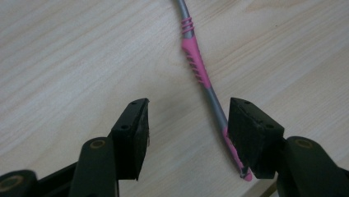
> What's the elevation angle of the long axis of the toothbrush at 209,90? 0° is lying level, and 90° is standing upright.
1 degree
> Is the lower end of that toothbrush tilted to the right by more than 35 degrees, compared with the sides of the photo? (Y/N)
N
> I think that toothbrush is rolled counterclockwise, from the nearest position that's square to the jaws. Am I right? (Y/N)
Y
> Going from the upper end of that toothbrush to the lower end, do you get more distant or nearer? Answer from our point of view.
more distant
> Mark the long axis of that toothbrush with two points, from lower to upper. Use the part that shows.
244,182 and 173,1
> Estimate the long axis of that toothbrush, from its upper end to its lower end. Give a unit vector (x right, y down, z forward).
x=0.39, y=0.91, z=0.14
